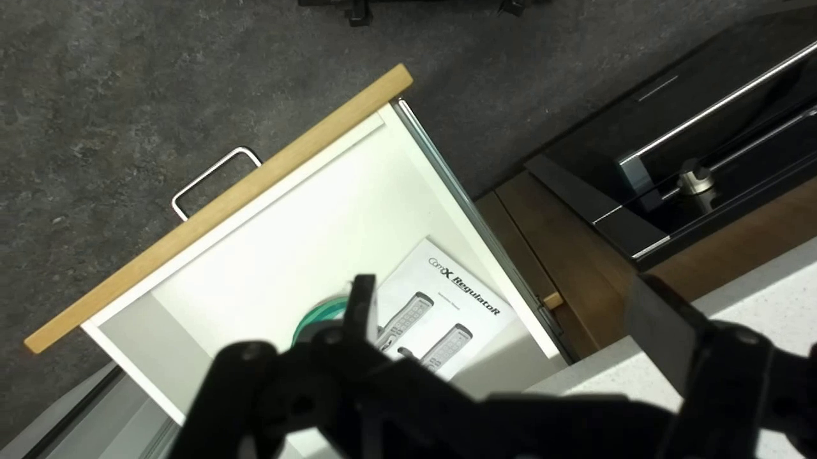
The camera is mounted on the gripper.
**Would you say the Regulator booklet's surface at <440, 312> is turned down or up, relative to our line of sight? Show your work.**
Normal (right, down, forward): x=-0.06, y=0.33, z=-0.94
Result: down

